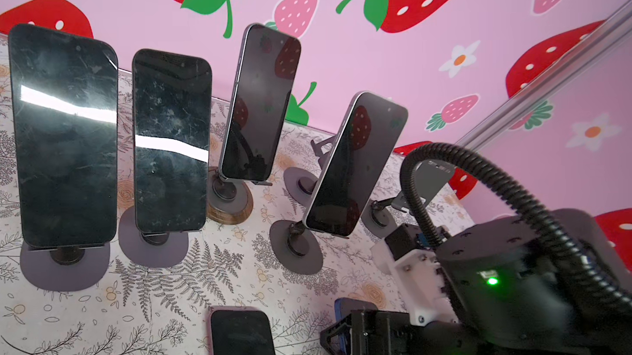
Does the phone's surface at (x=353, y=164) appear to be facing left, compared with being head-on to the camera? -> No.
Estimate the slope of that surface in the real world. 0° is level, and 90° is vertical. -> 58 degrees.
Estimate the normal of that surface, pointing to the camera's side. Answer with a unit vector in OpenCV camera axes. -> [0.50, 0.28, -0.82]
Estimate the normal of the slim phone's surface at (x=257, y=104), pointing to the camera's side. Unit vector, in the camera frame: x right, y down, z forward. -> [0.66, 0.28, -0.69]
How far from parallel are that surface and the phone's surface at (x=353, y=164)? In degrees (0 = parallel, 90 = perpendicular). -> 12 degrees.
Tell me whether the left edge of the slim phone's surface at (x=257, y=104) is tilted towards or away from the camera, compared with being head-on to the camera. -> Towards.
